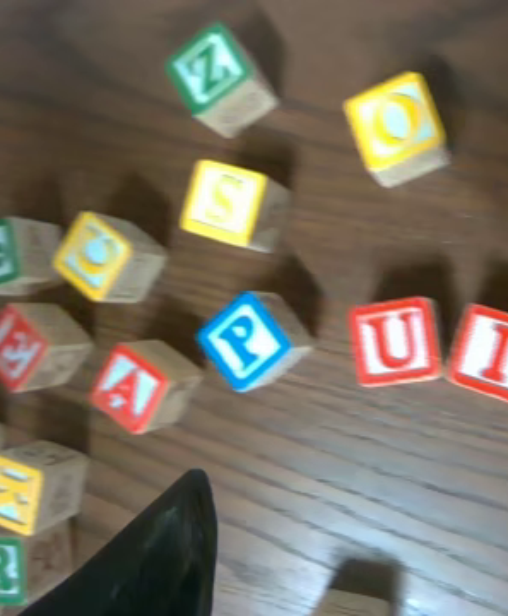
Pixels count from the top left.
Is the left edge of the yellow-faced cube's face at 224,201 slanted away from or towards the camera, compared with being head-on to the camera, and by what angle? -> away by 28 degrees
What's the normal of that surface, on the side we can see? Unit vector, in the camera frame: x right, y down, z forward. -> [-0.42, 0.01, -0.91]
